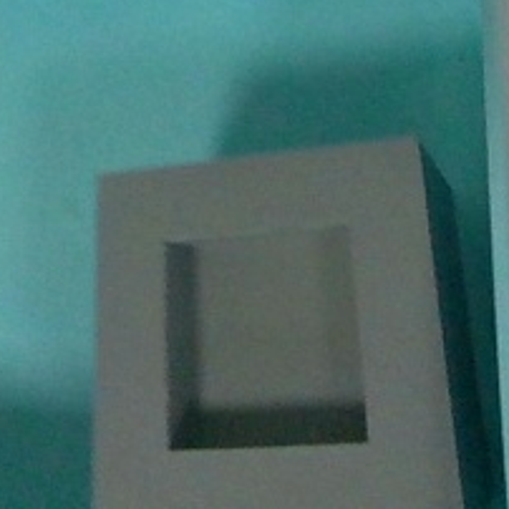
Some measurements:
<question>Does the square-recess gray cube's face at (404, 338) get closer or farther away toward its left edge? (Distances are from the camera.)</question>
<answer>Farther away.</answer>
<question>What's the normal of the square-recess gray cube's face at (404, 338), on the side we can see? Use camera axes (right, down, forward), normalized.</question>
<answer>x=-0.29, y=-0.14, z=-0.95</answer>
